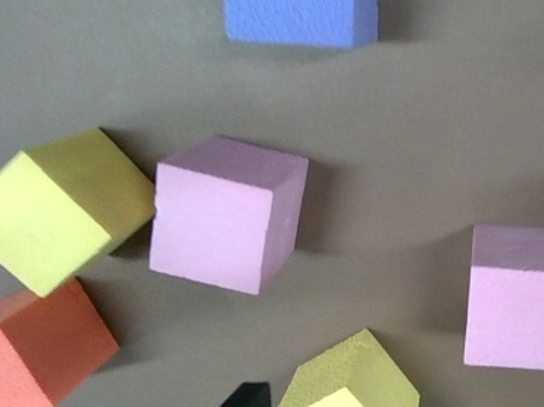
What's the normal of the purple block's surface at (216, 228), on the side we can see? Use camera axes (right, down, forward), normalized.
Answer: [-0.35, 0.32, -0.88]
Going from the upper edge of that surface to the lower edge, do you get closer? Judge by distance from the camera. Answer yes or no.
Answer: no
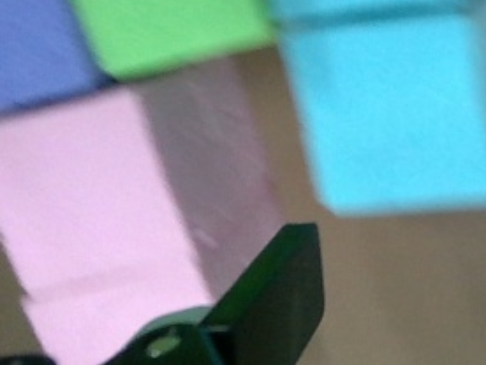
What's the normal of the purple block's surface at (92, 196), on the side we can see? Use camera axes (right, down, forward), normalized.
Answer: [-0.42, 0.43, -0.80]
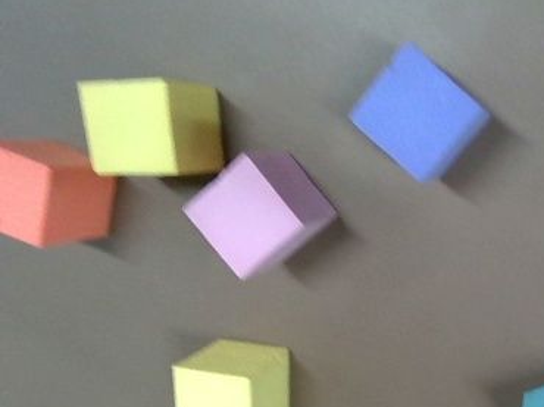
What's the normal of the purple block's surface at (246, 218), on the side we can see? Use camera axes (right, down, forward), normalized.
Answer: [-0.45, 0.09, -0.89]
